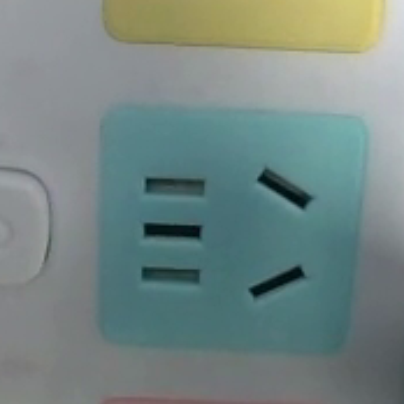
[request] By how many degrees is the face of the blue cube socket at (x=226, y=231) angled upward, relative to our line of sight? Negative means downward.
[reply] -22
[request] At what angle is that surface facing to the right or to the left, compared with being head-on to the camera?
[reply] 3 degrees right
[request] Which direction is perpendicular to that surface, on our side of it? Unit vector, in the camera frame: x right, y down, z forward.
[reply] (0.03, 0.34, -0.94)
